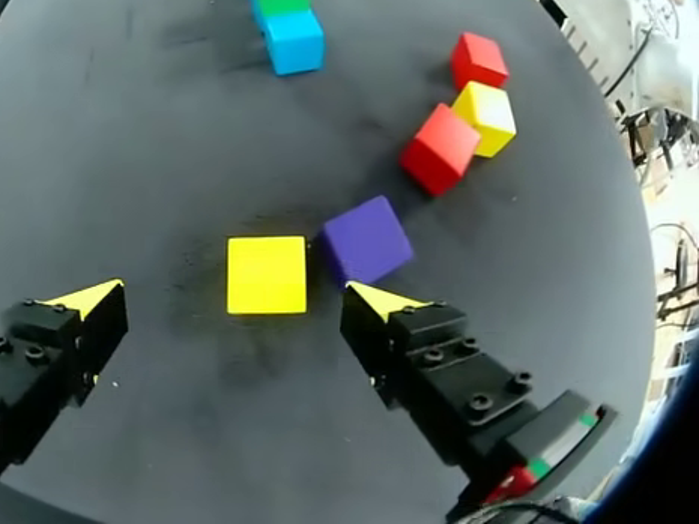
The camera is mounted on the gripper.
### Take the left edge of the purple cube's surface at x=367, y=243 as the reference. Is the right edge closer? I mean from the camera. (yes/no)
no

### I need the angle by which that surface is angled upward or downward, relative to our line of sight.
up by 11°

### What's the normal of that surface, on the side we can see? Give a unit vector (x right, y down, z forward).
(0.23, -0.12, -0.97)

